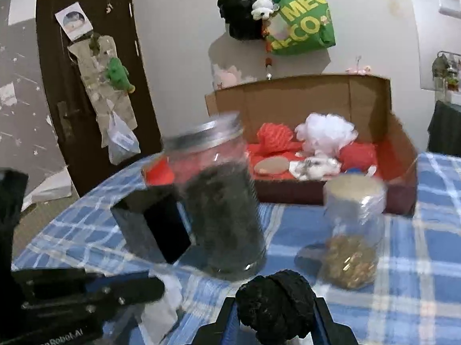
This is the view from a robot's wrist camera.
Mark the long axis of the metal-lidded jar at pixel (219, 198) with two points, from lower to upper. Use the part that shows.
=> (242, 278) and (200, 118)
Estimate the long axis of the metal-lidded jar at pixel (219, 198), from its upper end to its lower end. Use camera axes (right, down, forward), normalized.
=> x=0.21, y=0.92, z=0.34
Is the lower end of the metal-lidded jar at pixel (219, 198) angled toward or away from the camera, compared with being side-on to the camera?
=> Away from the camera.
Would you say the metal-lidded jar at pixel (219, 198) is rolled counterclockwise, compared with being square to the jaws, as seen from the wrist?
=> Yep.
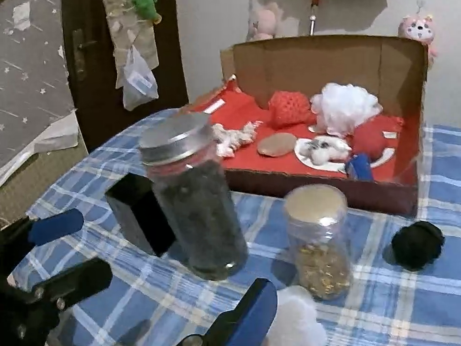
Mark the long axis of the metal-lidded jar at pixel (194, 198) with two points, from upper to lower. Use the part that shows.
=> (171, 116) and (227, 277)
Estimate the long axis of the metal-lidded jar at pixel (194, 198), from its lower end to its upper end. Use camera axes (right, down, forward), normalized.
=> x=-0.22, y=-0.84, z=-0.49
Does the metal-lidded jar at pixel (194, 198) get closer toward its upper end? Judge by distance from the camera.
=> Yep.
